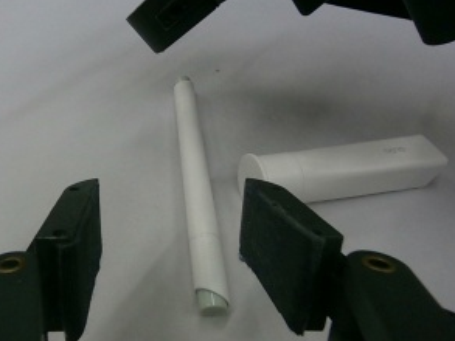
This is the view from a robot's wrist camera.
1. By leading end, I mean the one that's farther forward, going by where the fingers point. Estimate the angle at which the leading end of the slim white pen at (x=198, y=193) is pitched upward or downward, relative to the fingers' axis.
upward by 30°
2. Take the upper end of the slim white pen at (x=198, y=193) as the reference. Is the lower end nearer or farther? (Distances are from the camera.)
nearer
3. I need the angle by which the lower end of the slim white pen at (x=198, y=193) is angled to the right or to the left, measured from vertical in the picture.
to the right by 8°
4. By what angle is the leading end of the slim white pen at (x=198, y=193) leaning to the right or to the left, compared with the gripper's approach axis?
0°
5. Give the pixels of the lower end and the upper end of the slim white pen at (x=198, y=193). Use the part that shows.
(x=214, y=314) and (x=182, y=78)
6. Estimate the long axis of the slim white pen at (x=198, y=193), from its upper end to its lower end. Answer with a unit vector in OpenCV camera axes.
[0.16, 0.71, -0.68]
